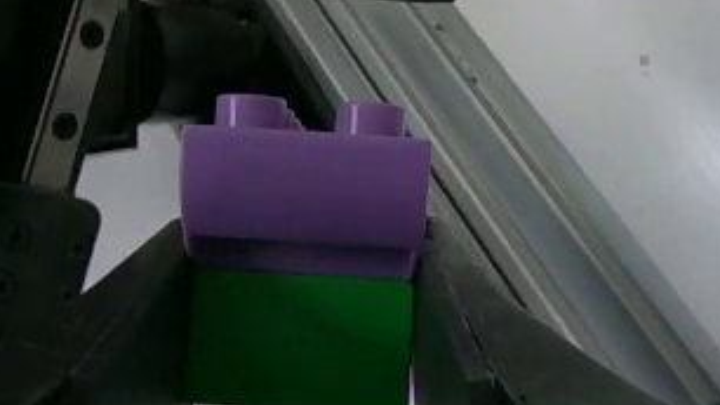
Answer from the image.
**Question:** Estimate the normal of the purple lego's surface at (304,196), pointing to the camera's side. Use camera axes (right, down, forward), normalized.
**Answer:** [-0.01, 0.26, -0.97]

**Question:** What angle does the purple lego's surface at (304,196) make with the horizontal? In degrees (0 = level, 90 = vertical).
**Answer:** 49°.

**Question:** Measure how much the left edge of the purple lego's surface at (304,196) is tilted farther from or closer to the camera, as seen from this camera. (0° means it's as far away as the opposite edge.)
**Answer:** Farther by 4°.

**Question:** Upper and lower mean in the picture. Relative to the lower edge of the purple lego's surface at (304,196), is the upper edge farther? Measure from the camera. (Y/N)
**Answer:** N

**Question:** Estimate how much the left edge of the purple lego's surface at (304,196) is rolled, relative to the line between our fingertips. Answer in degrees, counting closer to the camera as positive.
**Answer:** -1

